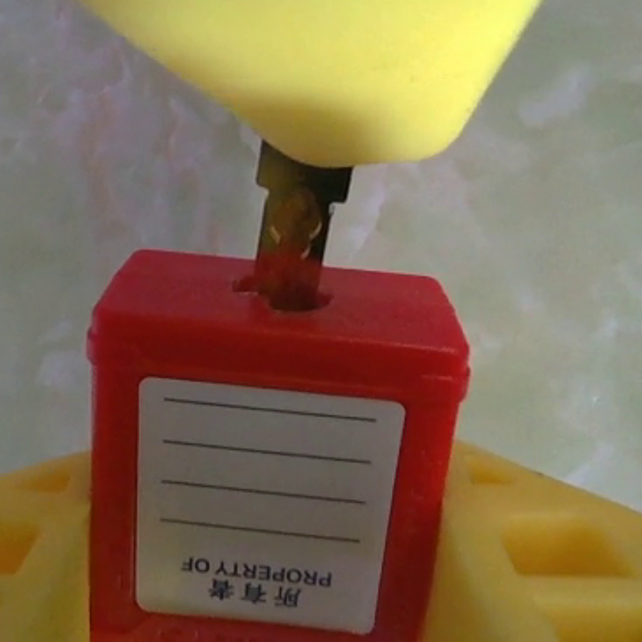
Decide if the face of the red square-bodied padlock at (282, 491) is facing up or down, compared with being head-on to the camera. Down
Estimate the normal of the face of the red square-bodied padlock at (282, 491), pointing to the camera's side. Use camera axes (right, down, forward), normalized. [0.03, 0.36, -0.93]
